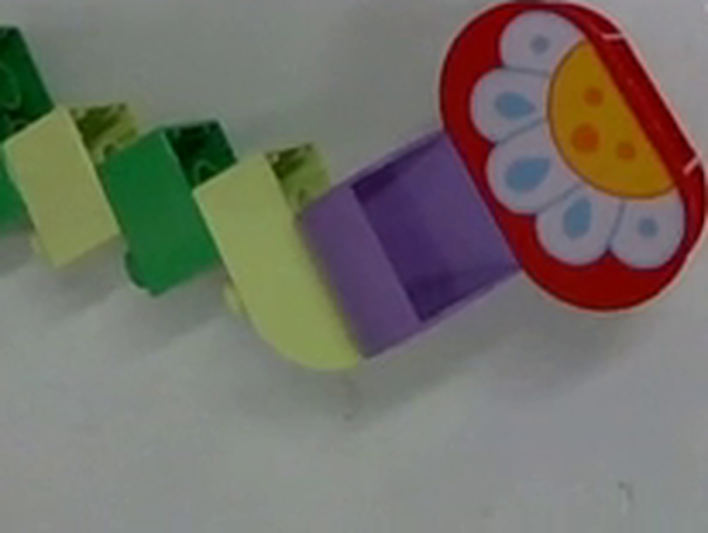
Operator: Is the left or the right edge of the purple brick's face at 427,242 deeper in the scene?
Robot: The right edge
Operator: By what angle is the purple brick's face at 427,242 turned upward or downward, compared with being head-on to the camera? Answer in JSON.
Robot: {"direction": "up", "degrees": 3}
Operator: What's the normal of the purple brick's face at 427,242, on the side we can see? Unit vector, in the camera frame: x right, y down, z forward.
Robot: (0.13, -0.04, -0.99)
